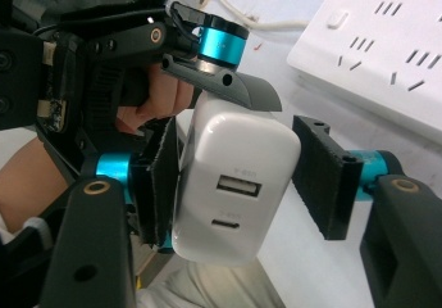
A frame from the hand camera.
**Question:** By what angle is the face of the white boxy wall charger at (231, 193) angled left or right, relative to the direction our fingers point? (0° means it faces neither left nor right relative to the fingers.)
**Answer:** Left by 3 deg

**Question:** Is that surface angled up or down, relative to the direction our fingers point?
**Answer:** Down

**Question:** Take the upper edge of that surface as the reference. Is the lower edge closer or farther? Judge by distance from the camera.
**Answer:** Farther

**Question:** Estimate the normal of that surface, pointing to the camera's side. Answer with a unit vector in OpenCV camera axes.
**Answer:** [-0.02, 0.43, -0.90]

